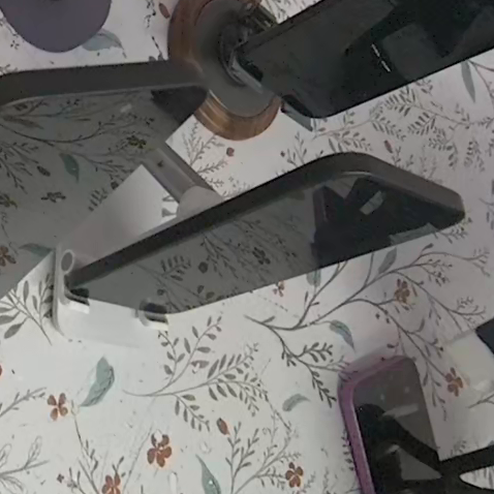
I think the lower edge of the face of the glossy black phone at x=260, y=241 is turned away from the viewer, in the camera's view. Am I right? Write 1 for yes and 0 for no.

1

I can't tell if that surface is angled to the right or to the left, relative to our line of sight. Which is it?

right

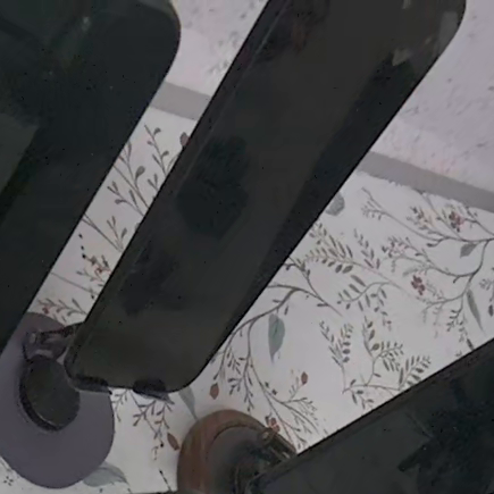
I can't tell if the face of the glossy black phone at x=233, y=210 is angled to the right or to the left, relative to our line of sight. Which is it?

right

